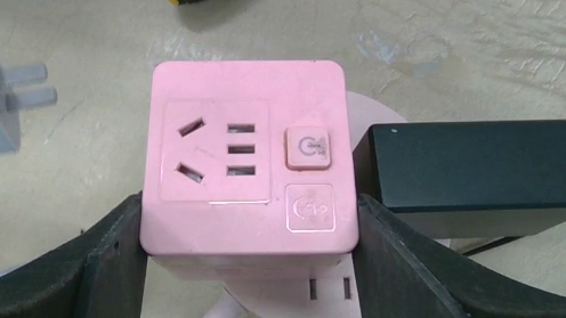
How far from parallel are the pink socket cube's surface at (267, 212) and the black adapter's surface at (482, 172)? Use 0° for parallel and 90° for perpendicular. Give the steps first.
Normal (right, down, forward): (0.03, -0.34, -0.94)
Other normal: (0.01, -0.30, -0.95)
Result: 3°

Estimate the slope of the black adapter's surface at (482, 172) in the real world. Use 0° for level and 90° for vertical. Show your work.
Normal (right, down, forward): (0.01, -0.30, -0.95)
Up: (-0.12, -0.21, -0.97)
Result: 9°

